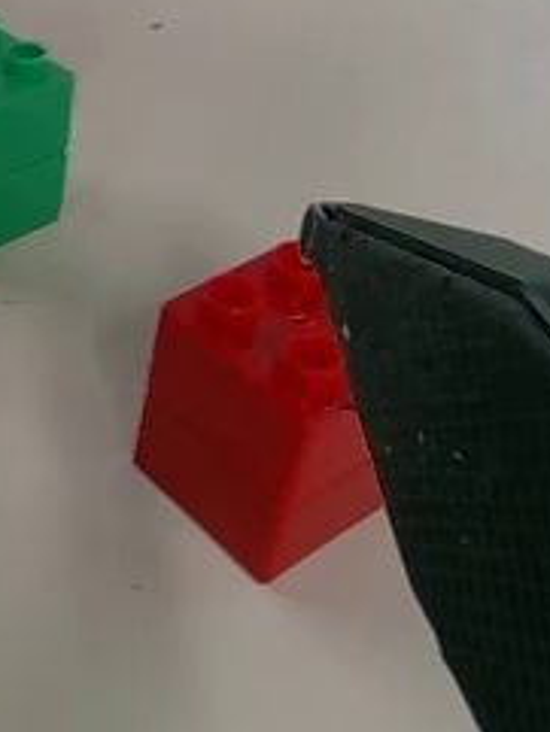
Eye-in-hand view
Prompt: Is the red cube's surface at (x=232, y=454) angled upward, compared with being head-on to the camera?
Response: no

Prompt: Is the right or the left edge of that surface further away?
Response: left

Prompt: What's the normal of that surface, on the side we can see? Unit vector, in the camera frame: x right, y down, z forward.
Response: [-0.66, 0.40, -0.63]

